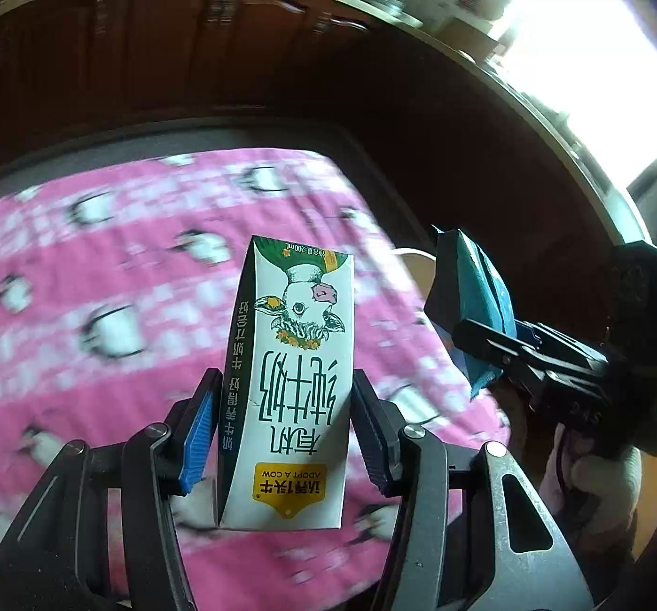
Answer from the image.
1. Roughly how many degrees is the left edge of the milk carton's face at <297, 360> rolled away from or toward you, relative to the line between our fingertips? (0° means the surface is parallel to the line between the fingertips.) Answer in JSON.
{"direction": "toward", "degrees": 12}
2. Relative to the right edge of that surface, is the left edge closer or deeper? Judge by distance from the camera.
Closer.
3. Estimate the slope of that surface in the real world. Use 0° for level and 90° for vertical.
6 degrees.
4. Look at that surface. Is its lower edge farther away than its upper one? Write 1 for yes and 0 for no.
0
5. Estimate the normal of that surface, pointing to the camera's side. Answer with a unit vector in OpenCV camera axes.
x=0.35, y=-0.36, z=-0.86
